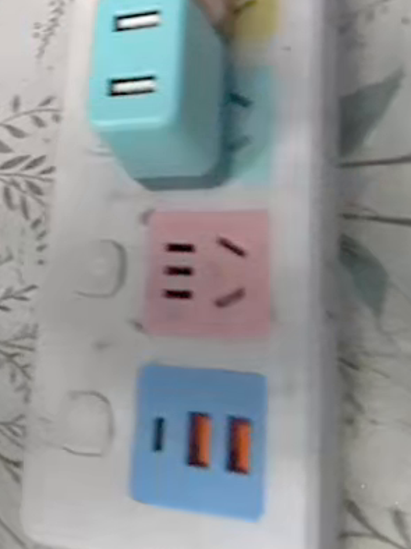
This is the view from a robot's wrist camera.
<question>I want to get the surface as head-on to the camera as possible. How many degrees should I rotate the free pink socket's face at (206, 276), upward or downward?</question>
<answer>Turn it 16 deg down.</answer>
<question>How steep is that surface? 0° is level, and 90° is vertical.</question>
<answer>0 deg.</answer>
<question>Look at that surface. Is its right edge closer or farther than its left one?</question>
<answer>Closer.</answer>
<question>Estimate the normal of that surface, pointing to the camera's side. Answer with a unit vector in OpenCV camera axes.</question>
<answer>x=-0.27, y=-0.27, z=-0.92</answer>
